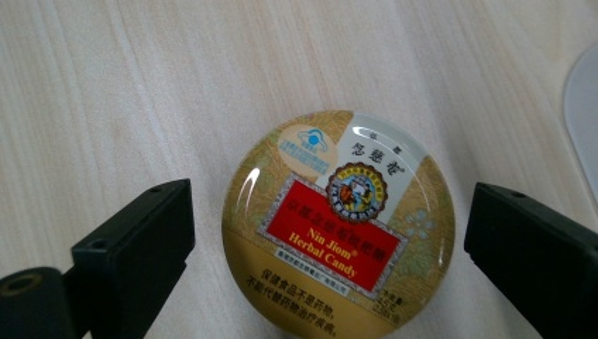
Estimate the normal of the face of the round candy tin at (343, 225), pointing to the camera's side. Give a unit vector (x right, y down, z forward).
(-0.01, -0.04, -1.00)
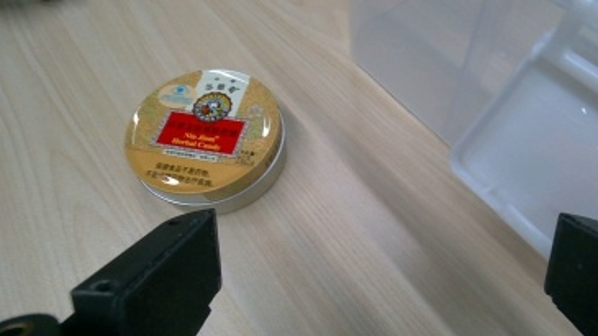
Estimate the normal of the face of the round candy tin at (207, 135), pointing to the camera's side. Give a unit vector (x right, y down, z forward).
(-0.12, -0.52, -0.85)
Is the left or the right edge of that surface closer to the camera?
Right.
